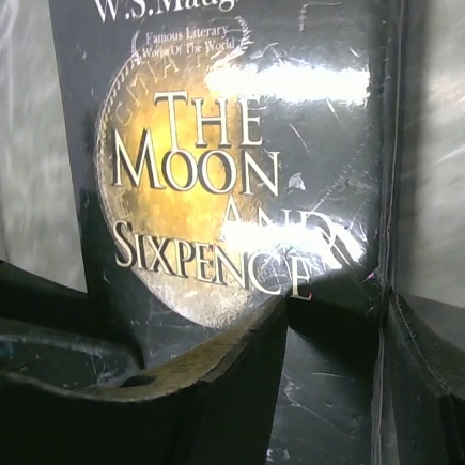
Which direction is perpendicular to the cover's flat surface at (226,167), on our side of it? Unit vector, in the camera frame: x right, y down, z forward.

x=-0.64, y=0.18, z=-0.75

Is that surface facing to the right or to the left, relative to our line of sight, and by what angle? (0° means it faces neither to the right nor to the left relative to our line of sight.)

To the left by 41 deg.

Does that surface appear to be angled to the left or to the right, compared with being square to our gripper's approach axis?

To the left.

